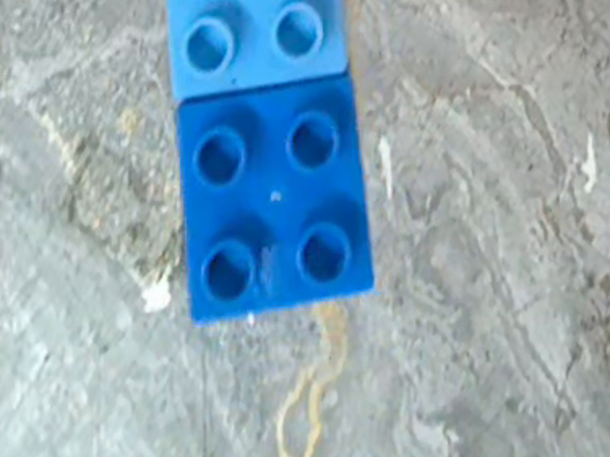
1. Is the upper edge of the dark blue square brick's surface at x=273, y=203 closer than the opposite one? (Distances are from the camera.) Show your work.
Normal (right, down, forward): (0.01, 0.24, -0.97)
Result: yes
